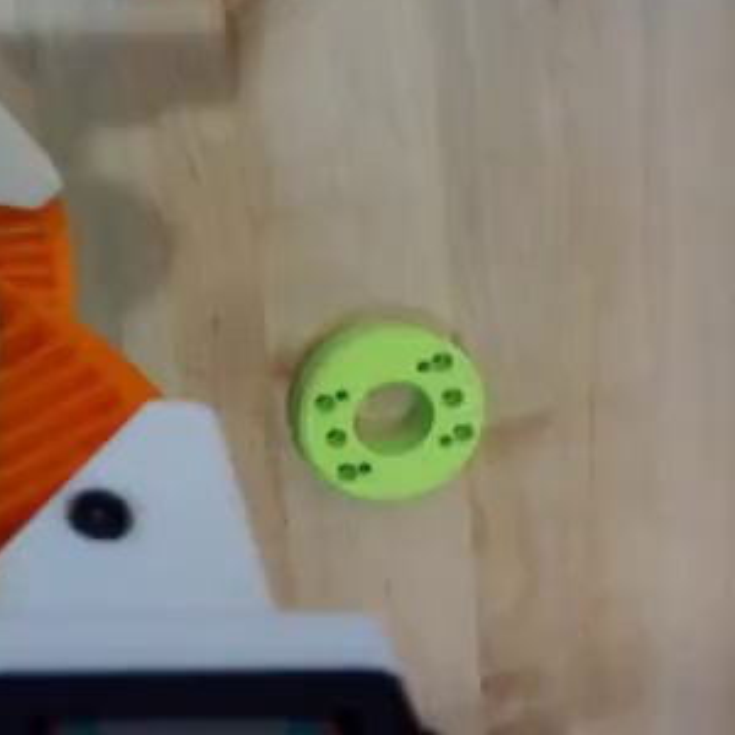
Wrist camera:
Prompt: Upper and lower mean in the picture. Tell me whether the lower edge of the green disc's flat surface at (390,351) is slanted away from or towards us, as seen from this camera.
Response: away

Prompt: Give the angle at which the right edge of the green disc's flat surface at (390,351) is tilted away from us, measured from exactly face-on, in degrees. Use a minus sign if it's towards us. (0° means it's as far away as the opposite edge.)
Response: 24

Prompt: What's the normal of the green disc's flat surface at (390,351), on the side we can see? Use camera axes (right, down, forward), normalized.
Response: x=0.37, y=0.30, z=-0.88

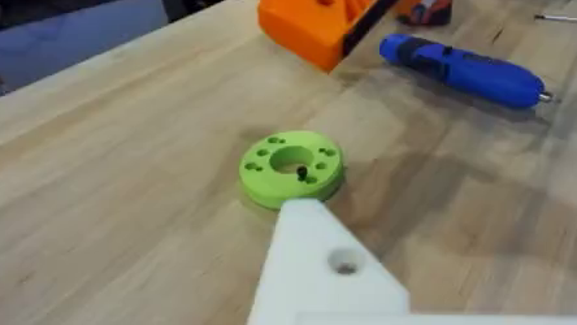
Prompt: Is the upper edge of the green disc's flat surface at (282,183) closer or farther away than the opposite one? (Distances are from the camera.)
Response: farther away

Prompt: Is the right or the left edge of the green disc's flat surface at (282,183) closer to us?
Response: right

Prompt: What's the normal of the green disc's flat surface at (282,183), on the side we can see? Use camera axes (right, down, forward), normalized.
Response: x=-0.14, y=-0.75, z=-0.64

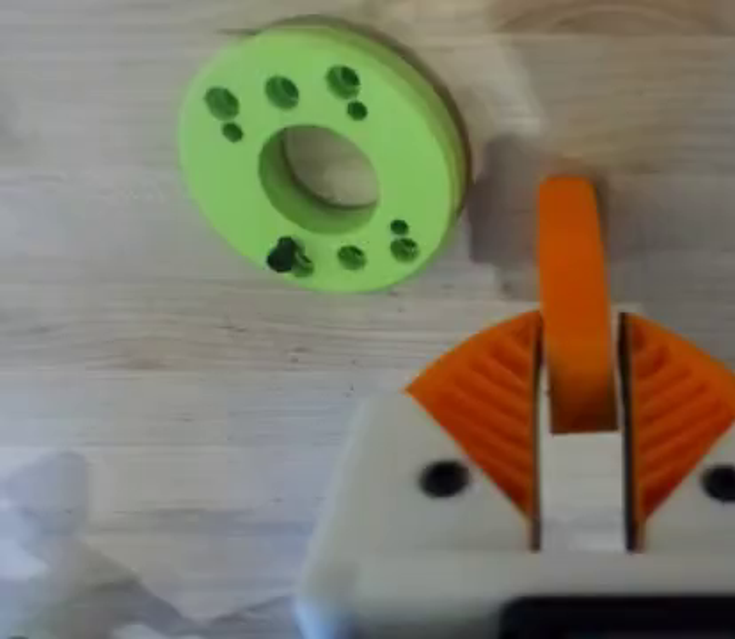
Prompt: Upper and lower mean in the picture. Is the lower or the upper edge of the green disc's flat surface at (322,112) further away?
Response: lower

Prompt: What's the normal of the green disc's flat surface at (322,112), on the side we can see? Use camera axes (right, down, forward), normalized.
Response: x=-0.25, y=0.58, z=-0.78

